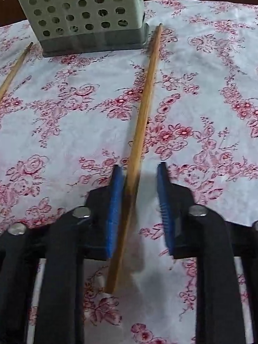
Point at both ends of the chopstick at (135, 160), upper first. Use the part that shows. (159, 24) and (111, 293)
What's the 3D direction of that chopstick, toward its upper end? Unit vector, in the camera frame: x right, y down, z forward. (0.18, -0.91, 0.37)
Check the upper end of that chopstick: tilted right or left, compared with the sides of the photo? right
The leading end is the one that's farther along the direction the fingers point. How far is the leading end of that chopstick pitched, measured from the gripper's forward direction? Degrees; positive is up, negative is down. 38
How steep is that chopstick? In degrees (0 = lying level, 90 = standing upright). 1 degree
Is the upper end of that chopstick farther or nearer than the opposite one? farther
